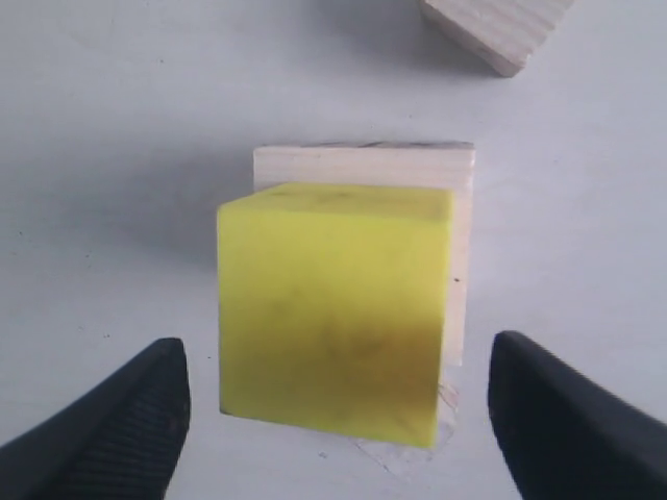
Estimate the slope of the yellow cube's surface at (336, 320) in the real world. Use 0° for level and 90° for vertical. 4°
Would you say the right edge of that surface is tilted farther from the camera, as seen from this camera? no
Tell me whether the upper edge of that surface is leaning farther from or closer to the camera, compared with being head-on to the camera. closer to the camera
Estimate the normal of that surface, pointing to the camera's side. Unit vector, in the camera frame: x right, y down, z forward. (-0.22, 0.19, -0.96)
